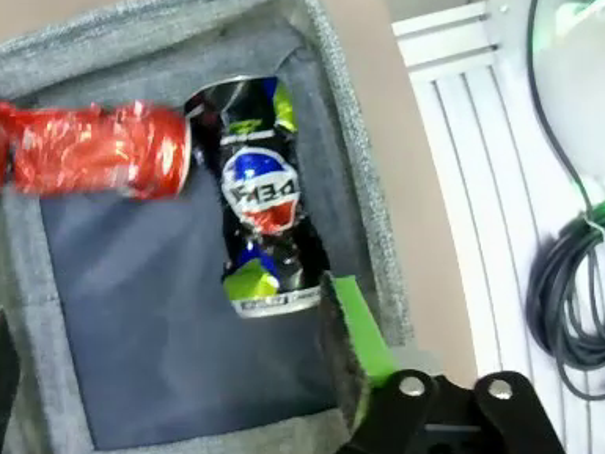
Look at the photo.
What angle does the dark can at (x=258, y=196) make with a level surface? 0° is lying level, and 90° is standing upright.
0°

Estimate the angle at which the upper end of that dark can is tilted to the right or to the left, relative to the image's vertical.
14° to the left

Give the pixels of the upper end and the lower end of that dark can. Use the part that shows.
(x=227, y=81) and (x=287, y=312)

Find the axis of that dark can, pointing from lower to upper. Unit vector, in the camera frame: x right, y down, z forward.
(-0.25, -0.97, 0.02)

